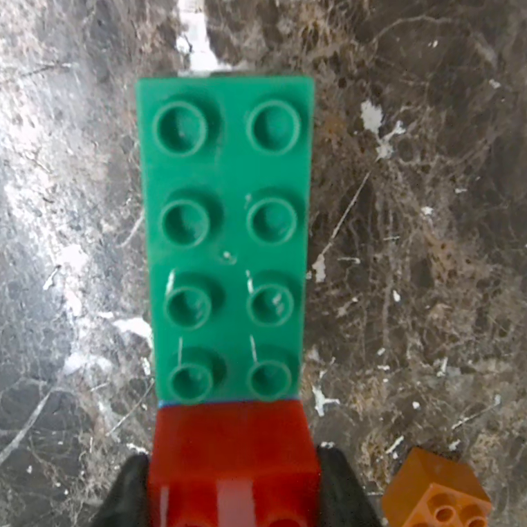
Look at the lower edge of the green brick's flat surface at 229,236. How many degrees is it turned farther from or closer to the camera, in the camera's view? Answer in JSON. {"direction": "farther", "degrees": 18}
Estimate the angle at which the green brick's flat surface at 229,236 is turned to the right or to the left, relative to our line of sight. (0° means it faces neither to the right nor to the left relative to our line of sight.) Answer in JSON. {"direction": "right", "degrees": 4}
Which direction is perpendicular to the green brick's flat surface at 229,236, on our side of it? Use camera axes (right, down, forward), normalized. (0.14, 0.36, -0.92)
